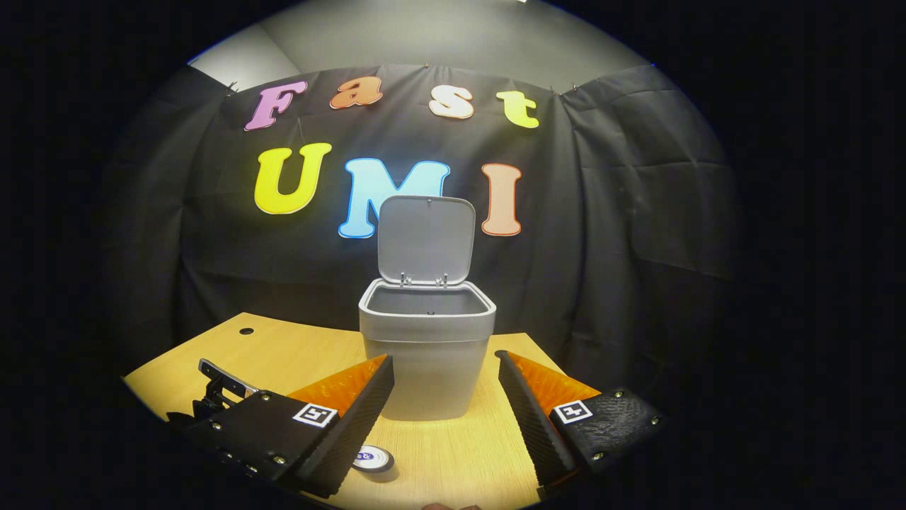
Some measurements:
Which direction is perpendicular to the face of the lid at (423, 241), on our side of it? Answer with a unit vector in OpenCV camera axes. (0.29, 0.24, -0.93)
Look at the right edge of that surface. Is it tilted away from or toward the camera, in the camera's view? Away.
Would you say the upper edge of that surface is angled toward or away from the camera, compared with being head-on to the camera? Toward.
